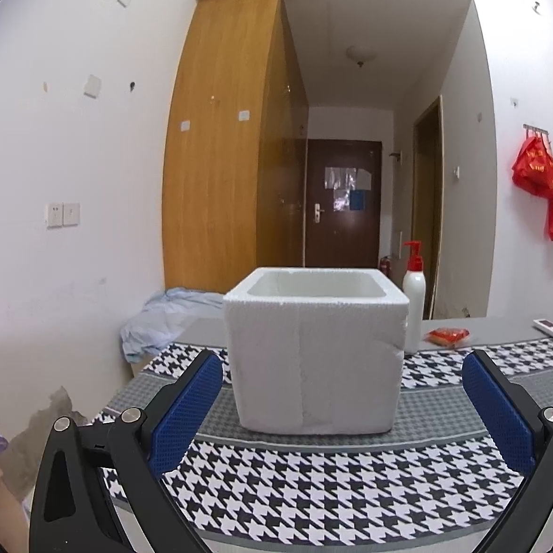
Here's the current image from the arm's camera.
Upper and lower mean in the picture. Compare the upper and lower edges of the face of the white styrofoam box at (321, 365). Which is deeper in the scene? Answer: Lower.
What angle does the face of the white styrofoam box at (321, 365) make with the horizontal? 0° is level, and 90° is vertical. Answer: 89 degrees.
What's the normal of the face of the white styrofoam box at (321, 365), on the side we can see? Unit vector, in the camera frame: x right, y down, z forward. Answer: [-0.14, 0.21, -0.97]
